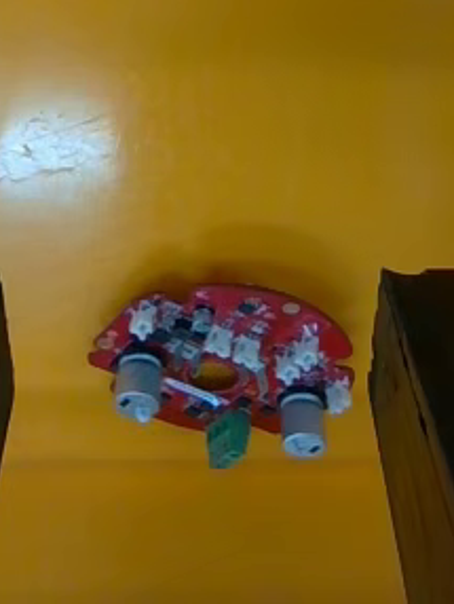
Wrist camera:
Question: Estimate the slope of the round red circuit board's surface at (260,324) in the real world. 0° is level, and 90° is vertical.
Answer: 8 deg.

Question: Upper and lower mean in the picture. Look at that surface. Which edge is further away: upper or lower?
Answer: Lower.

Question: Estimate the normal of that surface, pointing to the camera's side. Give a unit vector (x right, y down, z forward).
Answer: (-0.01, 0.81, -0.58)

